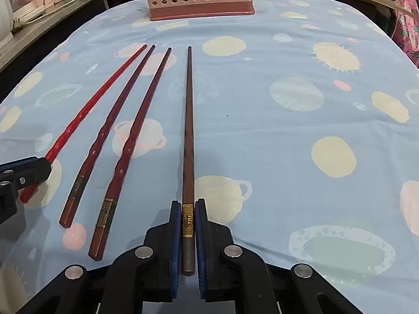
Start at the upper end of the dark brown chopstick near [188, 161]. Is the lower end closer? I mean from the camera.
yes
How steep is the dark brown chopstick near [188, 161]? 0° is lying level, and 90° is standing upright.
3 degrees
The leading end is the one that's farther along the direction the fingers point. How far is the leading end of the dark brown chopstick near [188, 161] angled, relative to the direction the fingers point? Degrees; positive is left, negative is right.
0
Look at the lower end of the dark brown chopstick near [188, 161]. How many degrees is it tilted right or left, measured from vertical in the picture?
0 degrees
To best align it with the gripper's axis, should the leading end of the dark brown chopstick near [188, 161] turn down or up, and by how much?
turn it 35 degrees down
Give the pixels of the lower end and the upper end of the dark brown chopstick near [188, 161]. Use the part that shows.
[188, 276] and [189, 46]
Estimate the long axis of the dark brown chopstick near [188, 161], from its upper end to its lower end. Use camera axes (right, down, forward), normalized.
[0.05, 0.77, -0.63]
